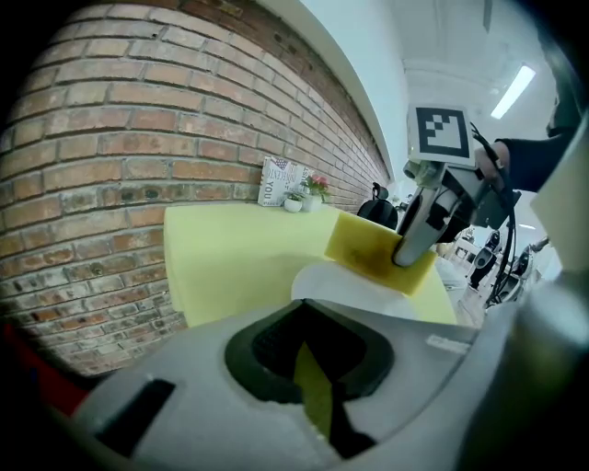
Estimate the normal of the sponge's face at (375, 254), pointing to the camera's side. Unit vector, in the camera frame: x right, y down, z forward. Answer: (-0.53, 0.18, -0.83)
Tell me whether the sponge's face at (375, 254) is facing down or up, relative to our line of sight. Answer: Down
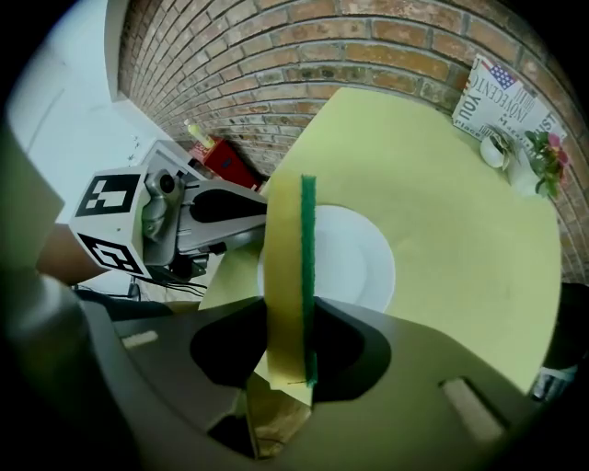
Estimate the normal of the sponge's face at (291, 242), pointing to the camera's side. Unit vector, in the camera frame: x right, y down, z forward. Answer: (0.03, -0.27, -0.96)
